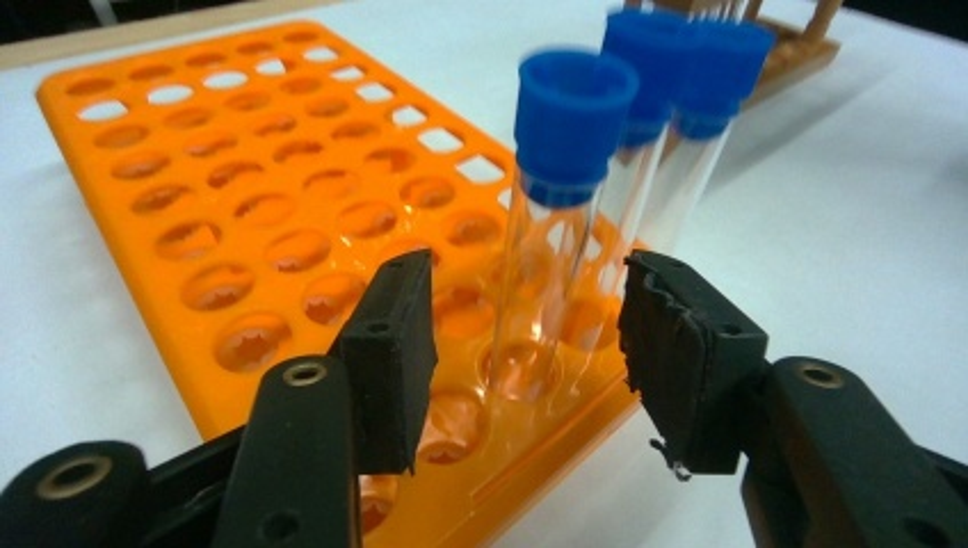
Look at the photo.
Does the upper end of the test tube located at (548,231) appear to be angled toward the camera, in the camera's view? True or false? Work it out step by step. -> Ends: upper (586,51); lower (512,399)
Axis, lower to upper (right, down, forward): x=0.06, y=-0.66, z=-0.75
Result: true
